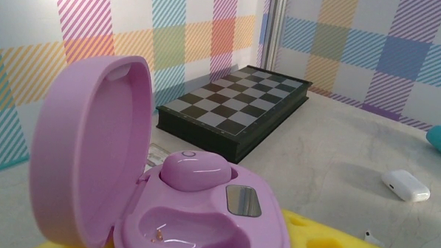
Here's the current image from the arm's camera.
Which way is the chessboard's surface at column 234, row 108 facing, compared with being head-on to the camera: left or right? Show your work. Normal (right, down, forward): x=0.09, y=-0.87, z=-0.49
Result: Right
